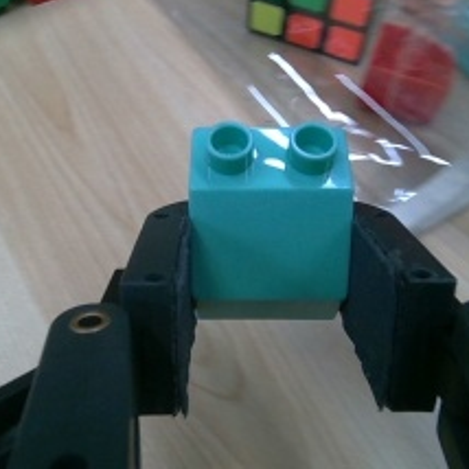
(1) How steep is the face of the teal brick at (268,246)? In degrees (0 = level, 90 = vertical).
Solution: 48 deg
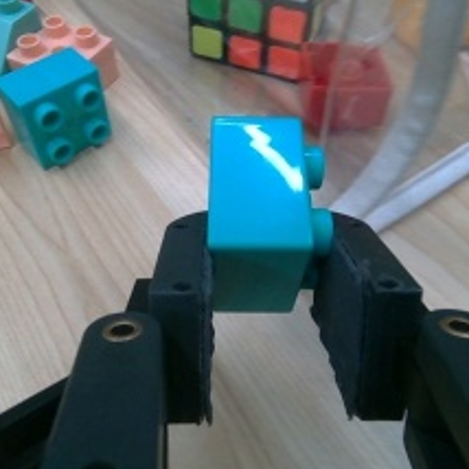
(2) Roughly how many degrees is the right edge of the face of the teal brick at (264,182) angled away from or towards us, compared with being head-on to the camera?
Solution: 4 deg away
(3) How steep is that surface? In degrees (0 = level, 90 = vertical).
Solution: 13 deg
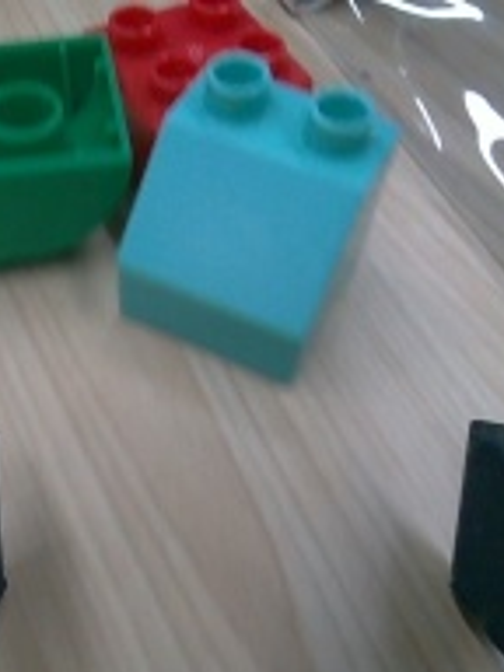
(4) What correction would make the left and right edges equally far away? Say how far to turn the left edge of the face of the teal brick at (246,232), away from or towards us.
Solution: turn it 13 deg towards us
